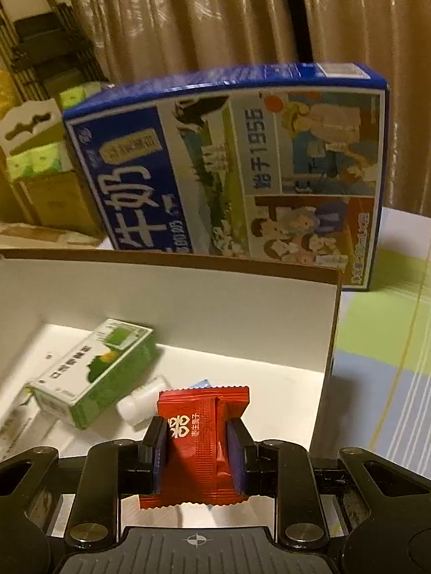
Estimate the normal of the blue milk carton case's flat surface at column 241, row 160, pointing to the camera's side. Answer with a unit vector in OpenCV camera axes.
(-0.16, 0.68, -0.72)

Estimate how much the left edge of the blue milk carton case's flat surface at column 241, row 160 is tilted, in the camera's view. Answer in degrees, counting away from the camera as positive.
6

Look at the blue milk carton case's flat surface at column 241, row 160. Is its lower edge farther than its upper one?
yes

